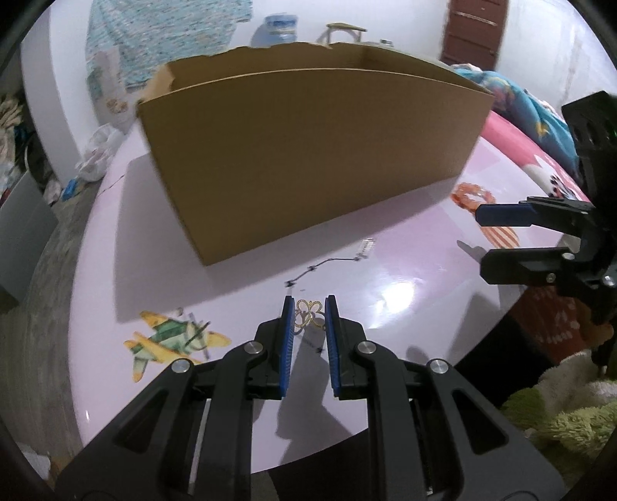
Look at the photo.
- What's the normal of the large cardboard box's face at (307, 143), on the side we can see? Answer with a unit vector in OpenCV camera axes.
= x=0.46, y=0.76, z=-0.47
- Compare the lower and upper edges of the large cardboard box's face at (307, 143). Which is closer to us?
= the upper edge
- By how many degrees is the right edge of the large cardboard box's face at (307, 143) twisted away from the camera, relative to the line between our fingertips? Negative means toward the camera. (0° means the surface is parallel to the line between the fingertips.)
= 27
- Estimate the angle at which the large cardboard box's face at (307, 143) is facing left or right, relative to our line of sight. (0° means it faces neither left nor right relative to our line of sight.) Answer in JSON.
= {"direction": "right", "degrees": 31}
